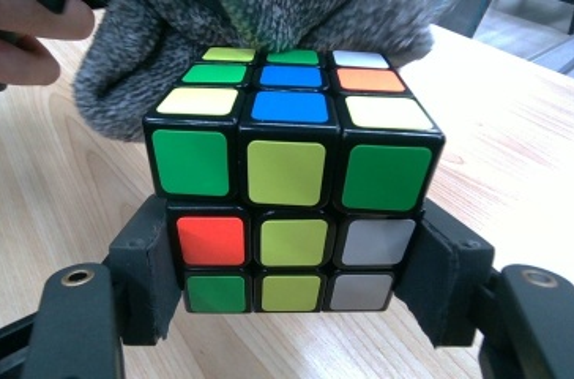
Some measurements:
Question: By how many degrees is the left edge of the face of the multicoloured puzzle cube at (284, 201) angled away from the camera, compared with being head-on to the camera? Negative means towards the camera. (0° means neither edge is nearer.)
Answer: -1

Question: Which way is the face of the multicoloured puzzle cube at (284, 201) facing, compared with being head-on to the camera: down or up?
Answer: down

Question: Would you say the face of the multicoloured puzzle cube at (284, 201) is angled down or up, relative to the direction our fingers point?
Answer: down

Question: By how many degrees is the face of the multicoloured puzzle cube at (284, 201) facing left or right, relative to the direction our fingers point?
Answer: 3 deg left

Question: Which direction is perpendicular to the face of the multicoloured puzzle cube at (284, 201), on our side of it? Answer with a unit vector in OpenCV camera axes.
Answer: x=0.02, y=0.56, z=-0.83

